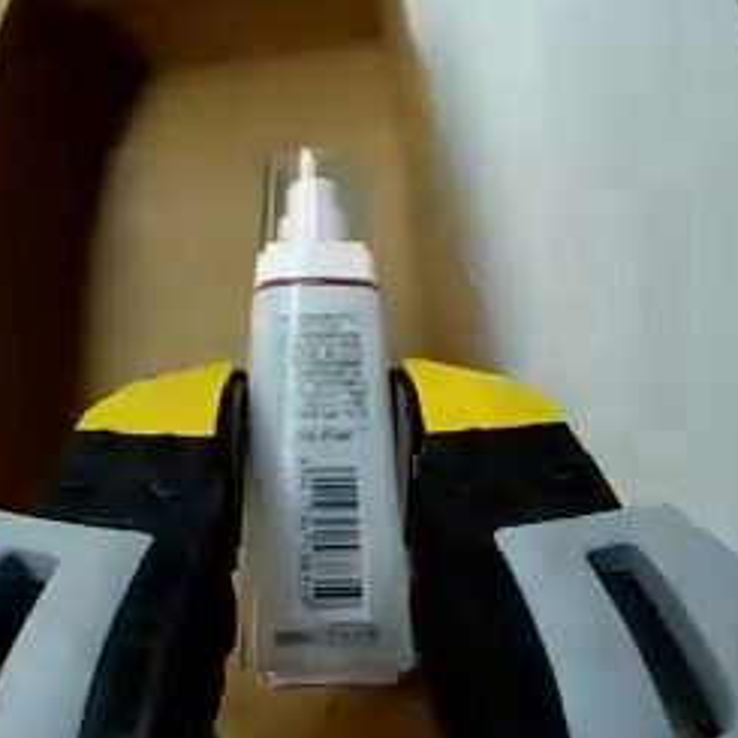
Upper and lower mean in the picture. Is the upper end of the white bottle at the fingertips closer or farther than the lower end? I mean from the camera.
Farther
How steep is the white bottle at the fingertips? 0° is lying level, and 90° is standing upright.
15 degrees
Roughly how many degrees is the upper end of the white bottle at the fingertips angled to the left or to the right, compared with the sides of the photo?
To the left by 3 degrees
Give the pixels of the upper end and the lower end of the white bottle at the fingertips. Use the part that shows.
<307, 151> and <336, 686>
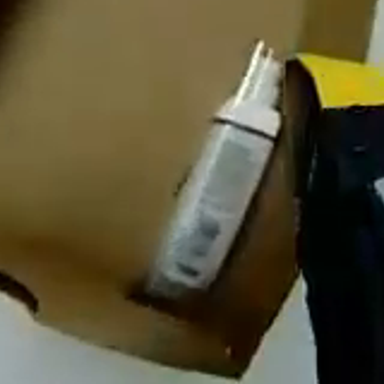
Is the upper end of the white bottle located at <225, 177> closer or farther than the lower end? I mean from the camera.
Farther
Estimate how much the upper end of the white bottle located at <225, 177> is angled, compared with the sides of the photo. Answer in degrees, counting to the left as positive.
-22
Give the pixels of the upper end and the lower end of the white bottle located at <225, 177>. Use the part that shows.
<272, 47> and <167, 300>
